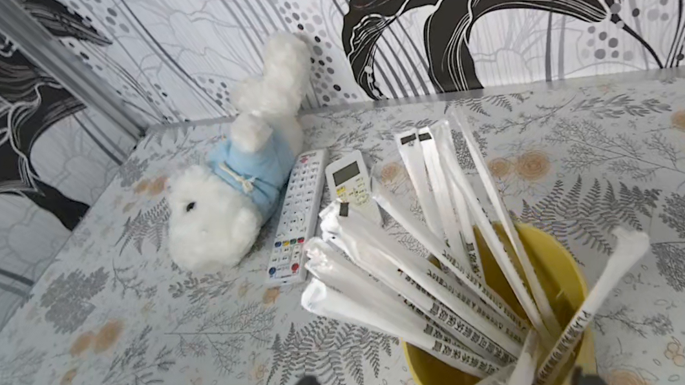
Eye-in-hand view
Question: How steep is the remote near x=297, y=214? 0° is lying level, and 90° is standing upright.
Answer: 2°

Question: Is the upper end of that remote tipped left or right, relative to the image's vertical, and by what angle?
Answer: 14° right

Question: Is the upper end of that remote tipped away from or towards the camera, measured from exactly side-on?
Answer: Away

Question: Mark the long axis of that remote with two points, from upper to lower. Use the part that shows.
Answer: x=314, y=146 and x=279, y=285

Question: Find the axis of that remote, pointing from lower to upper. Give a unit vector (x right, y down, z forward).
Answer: x=0.16, y=-0.83, z=0.53

